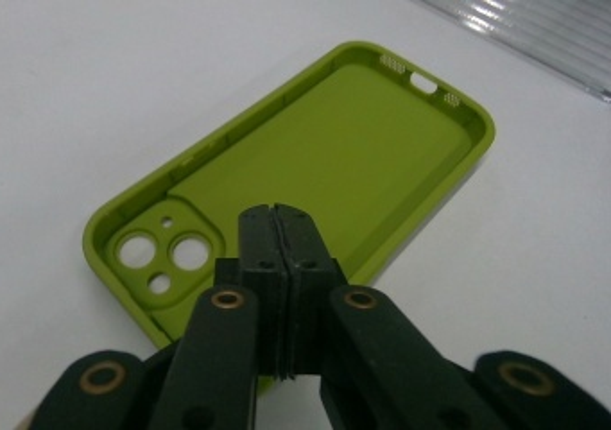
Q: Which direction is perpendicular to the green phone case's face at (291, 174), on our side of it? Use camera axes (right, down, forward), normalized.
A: x=0.19, y=-0.48, z=-0.86
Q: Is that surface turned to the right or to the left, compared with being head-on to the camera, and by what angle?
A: Right by 11°
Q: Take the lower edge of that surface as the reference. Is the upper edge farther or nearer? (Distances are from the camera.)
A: Farther
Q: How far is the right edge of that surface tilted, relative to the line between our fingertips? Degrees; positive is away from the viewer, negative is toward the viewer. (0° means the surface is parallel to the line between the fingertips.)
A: 1
